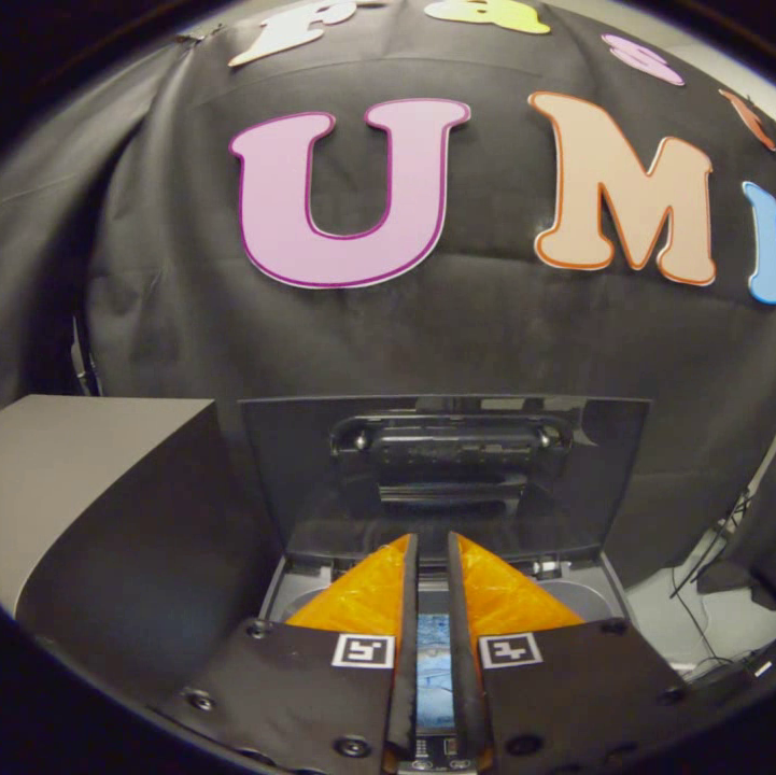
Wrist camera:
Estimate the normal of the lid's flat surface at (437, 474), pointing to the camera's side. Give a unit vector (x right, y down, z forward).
(-0.11, 0.34, -0.93)
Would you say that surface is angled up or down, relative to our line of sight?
Down.
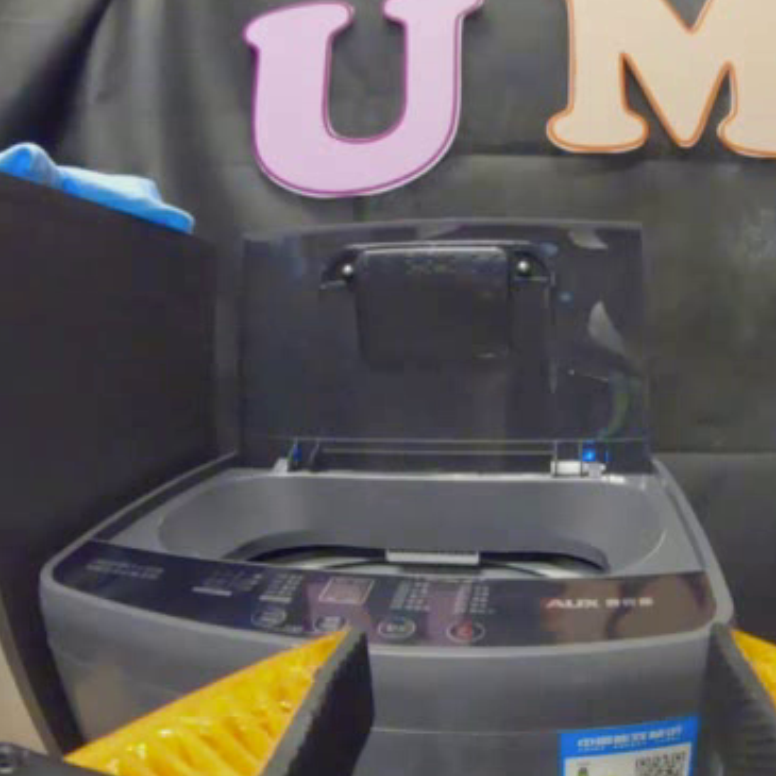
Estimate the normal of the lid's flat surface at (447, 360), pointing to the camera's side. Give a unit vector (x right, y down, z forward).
(-0.23, 0.05, -0.97)
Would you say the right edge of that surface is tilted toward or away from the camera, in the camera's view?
Toward.
